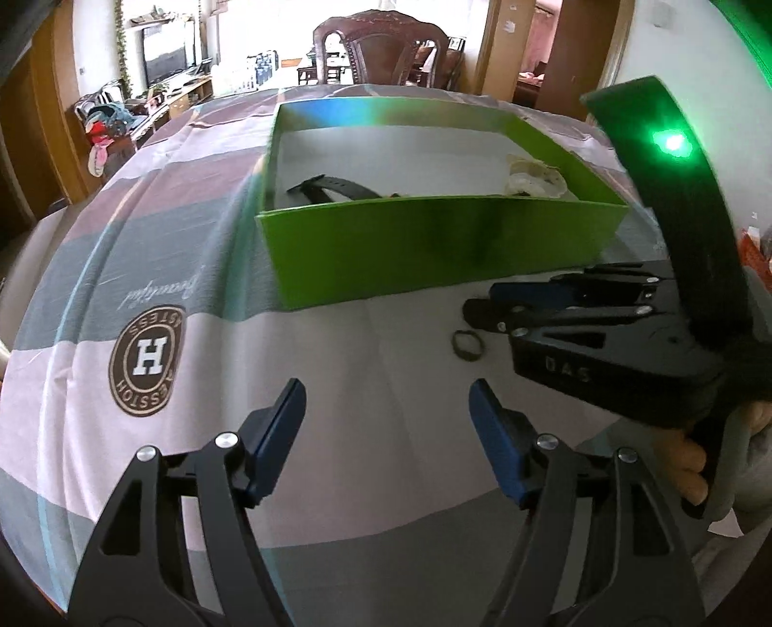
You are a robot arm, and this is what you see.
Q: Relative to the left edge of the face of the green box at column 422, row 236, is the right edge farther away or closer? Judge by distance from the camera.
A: Farther away
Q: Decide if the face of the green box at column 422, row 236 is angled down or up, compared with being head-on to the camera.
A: Down
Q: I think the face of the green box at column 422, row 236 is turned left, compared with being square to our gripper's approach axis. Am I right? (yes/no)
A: No
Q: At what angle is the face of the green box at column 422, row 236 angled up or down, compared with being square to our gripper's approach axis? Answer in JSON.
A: {"direction": "down", "degrees": 40}
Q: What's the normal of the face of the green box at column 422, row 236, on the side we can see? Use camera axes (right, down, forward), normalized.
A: x=0.25, y=0.81, z=-0.53
